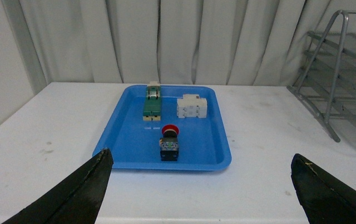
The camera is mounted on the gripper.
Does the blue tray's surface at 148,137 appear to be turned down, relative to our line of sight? No
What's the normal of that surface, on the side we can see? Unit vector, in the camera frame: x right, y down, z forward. [0.02, -0.83, -0.55]
